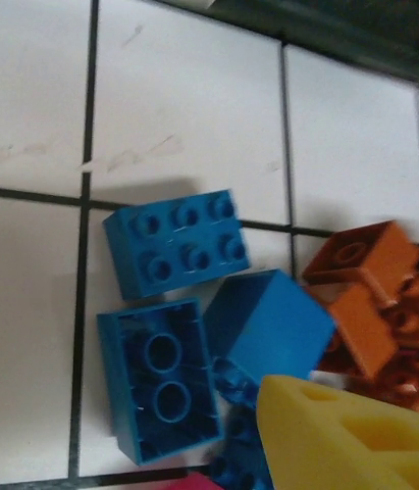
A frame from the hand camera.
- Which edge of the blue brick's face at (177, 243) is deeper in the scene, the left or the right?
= Right.
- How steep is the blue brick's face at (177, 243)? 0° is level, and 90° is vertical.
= 2°.
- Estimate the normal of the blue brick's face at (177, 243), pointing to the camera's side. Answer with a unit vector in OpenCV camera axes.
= (0.51, -0.18, -0.84)
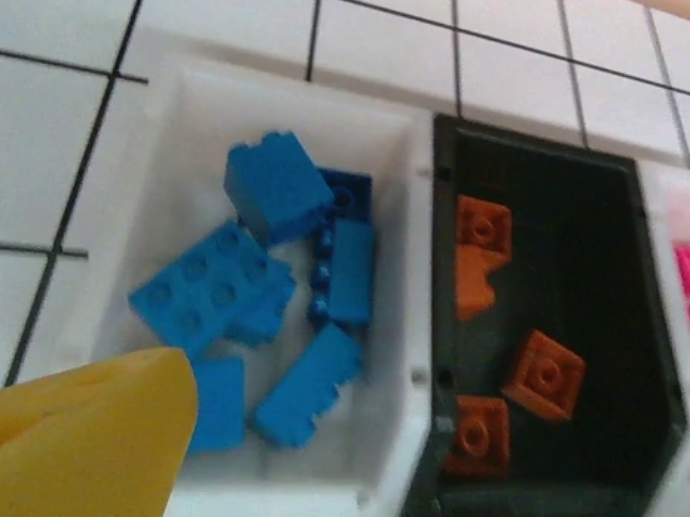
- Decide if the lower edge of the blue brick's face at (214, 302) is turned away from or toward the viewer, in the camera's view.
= Toward.
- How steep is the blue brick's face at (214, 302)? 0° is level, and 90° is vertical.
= 6°.
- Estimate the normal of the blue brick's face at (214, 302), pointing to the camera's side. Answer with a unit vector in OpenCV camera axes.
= (0.27, -0.26, -0.93)
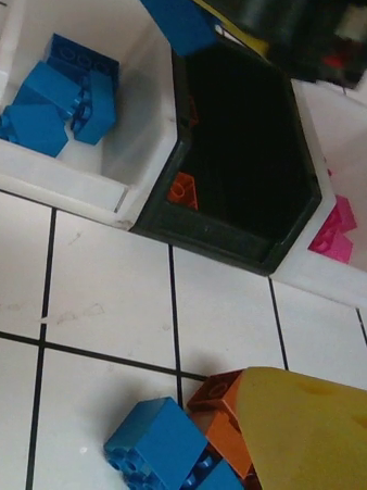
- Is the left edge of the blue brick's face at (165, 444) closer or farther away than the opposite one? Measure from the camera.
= Closer.
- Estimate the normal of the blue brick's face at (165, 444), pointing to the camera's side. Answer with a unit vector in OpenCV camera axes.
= (0.62, -0.40, -0.67)
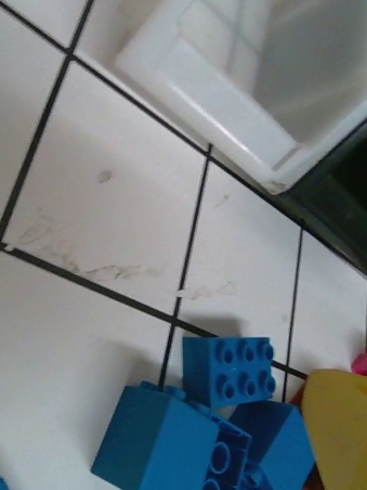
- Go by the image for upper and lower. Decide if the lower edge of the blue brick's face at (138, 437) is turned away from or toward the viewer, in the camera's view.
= Toward.
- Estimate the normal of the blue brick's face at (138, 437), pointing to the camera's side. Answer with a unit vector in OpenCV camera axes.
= (-0.63, -0.55, -0.56)
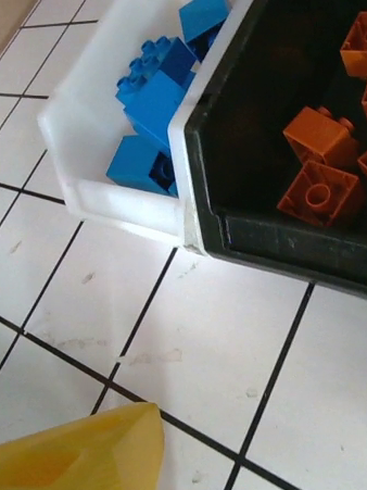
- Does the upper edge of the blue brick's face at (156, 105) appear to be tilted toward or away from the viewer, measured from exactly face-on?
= Away.
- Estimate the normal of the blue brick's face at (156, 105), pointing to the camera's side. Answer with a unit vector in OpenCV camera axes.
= (-0.30, -0.08, -0.95)
